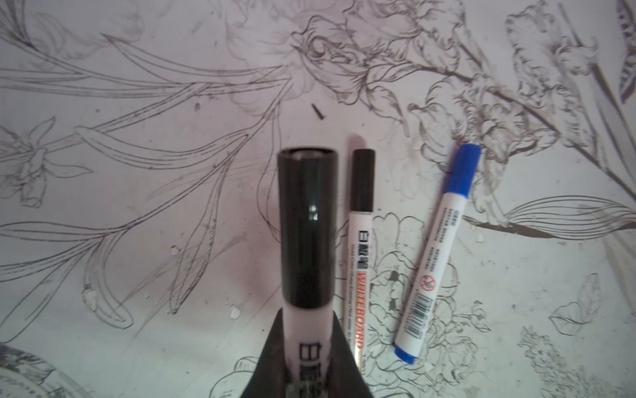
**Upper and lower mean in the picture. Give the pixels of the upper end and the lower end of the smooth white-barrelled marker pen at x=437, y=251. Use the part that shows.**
x=472, y=144 and x=402, y=360

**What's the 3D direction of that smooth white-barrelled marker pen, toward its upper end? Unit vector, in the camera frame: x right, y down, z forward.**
(0.39, -0.91, 0.12)

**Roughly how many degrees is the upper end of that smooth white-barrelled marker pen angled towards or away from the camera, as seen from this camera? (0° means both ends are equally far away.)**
Away by 8°

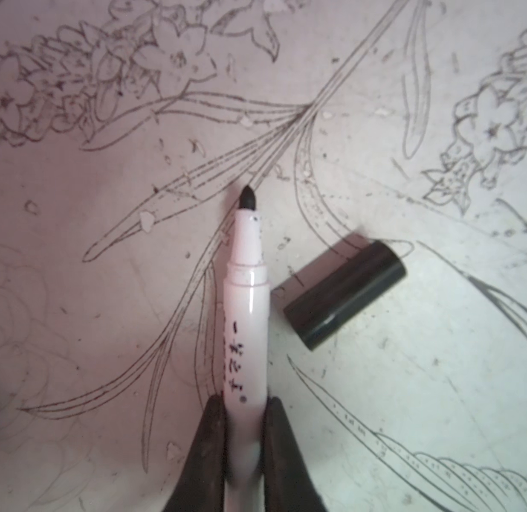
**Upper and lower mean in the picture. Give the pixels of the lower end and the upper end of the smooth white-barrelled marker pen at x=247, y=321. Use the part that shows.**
x=245, y=488 and x=247, y=186

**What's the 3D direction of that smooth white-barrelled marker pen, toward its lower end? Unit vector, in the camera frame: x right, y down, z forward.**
(-0.01, 1.00, 0.05)

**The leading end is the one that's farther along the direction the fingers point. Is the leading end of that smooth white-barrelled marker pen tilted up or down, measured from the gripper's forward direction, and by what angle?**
Up by 65°

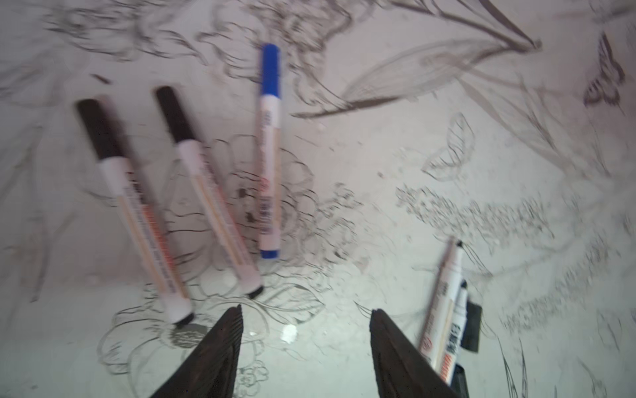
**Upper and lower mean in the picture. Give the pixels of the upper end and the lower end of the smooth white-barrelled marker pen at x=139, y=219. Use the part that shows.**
x=85, y=99 and x=186, y=323

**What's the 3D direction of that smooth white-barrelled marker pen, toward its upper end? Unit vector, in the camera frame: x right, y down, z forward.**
(-0.37, -0.92, -0.12)

